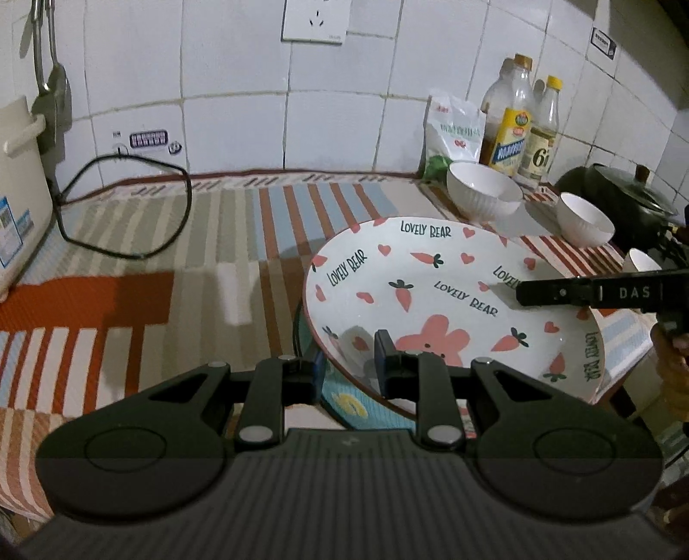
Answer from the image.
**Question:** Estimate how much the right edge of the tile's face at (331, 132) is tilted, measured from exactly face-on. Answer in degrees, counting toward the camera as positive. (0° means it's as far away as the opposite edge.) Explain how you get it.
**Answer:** Normal (right, down, forward): [0.27, 0.68, -0.68]
Result: -14

